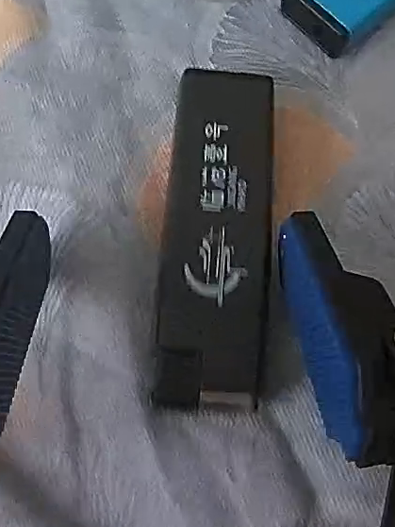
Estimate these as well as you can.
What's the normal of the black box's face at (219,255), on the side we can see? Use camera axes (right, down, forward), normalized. (0.06, -0.25, -0.97)
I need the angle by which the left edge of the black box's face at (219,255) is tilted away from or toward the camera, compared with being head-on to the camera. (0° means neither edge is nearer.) toward by 6 degrees
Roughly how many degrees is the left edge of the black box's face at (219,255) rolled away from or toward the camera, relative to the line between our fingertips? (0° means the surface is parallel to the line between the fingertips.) away by 1 degree
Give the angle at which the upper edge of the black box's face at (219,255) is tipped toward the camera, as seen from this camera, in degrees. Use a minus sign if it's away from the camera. -15
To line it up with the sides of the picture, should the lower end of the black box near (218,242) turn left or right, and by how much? turn it right by 3 degrees
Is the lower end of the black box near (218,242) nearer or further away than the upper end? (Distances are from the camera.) nearer
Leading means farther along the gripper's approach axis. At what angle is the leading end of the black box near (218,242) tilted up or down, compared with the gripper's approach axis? up by 42 degrees
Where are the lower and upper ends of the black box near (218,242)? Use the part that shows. (208,413) and (224,69)
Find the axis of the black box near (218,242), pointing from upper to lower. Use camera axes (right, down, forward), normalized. (-0.05, 0.97, -0.25)
